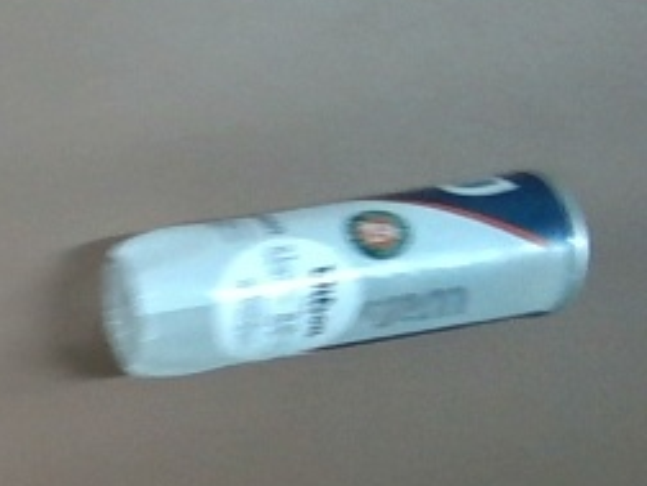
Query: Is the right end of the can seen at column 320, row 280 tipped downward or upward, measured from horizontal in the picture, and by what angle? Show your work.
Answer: Ends: right column 586, row 227; left column 102, row 323
Result: 11° up
